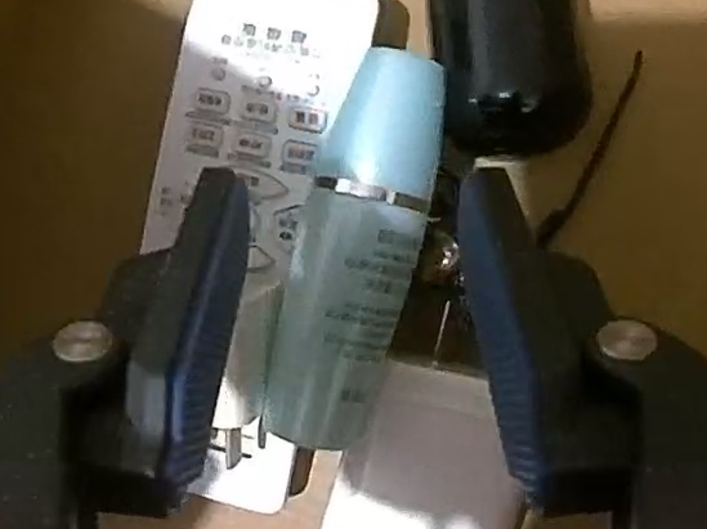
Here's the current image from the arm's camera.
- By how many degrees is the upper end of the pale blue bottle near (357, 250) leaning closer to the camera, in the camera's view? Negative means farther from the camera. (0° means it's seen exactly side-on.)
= 0
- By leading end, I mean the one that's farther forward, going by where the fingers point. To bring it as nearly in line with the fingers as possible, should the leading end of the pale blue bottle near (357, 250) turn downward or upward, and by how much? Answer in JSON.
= {"turn": "down", "degrees": 56}
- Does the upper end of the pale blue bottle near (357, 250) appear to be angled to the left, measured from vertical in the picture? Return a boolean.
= false
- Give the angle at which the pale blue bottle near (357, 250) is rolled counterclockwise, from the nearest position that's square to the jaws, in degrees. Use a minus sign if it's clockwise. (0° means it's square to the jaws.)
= -16
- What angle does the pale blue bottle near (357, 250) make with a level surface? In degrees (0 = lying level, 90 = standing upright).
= 3 degrees
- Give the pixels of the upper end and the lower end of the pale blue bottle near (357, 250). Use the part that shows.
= (405, 46) and (307, 451)
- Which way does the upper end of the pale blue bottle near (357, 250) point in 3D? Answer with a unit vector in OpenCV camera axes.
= (0.23, -0.97, -0.02)
